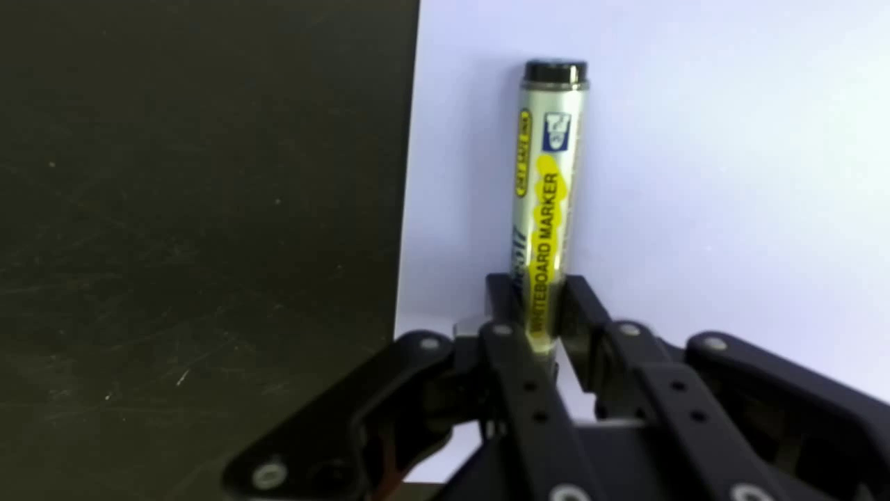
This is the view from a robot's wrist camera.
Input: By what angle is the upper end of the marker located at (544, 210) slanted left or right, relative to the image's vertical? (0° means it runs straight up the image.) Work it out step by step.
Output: Ends: upper (556, 59); lower (532, 352)
Result: 5° right.
